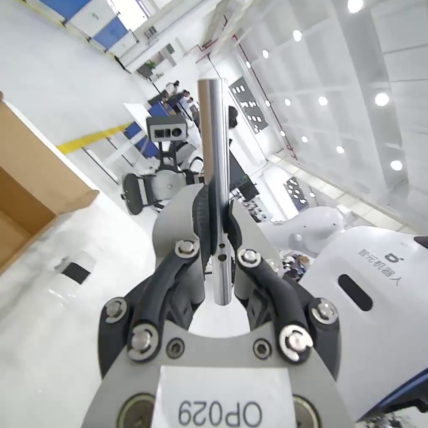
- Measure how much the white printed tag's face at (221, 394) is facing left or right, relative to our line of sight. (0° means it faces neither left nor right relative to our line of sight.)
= Right by 2°
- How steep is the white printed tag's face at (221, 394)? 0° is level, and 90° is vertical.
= 58°
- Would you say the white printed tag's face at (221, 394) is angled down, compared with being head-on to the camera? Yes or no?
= No
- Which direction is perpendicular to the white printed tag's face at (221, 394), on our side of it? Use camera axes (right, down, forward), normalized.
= x=0.01, y=-0.77, z=-0.64
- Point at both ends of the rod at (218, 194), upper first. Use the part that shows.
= (212, 78) and (223, 305)
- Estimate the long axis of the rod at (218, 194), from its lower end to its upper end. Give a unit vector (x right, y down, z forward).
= x=-0.05, y=-0.92, z=-0.39
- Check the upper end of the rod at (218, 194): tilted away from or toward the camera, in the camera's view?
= Toward
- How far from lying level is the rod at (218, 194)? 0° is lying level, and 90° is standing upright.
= 32°
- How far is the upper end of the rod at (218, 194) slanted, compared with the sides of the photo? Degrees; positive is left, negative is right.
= 3
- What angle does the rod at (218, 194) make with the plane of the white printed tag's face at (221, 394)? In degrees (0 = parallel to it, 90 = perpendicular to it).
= 72°
